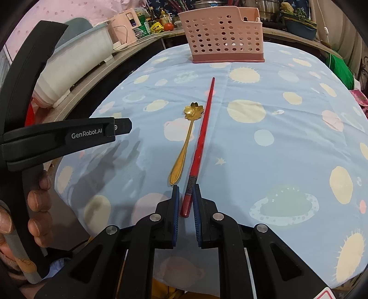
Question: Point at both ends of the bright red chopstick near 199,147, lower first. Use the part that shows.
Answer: 183,217 and 213,77

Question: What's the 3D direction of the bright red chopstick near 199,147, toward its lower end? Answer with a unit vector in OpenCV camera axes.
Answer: x=-0.24, y=0.81, z=-0.54

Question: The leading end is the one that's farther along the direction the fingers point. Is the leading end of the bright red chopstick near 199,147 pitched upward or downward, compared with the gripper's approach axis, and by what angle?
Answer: up by 44°

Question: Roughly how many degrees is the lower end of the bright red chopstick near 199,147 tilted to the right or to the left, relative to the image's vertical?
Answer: left by 12°

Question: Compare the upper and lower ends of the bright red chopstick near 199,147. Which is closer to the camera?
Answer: lower

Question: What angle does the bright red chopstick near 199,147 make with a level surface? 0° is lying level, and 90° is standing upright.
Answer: 1°

